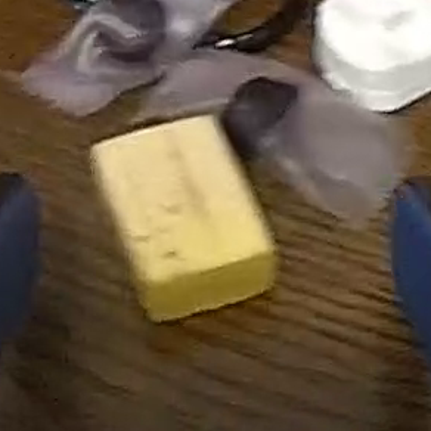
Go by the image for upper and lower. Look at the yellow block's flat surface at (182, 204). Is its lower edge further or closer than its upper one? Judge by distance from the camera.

Closer

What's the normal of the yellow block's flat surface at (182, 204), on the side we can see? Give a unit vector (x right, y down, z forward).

[-0.04, -0.62, -0.78]

